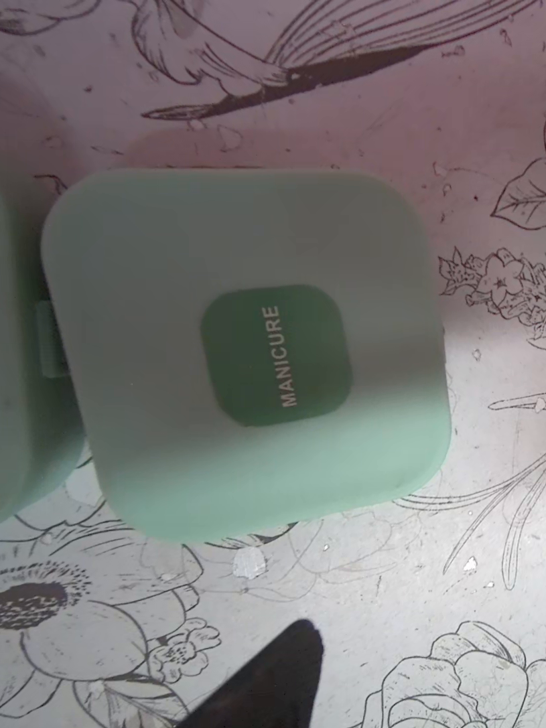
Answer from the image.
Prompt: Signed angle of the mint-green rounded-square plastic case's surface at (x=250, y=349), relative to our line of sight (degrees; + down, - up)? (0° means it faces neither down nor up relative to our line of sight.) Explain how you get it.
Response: Normal (right, down, forward): [-0.16, 0.08, -0.98]
Result: 3

